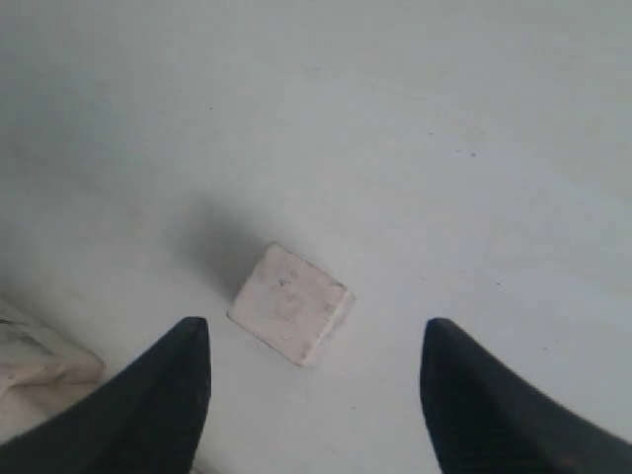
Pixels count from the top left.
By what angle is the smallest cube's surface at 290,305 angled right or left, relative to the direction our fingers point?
13° left.

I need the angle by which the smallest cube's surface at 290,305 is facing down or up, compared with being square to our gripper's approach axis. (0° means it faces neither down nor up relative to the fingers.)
35° up.

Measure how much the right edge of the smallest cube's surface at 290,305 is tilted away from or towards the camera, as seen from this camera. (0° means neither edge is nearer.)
12° towards.

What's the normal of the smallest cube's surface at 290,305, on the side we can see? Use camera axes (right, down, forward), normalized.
x=-0.16, y=-0.22, z=-0.96

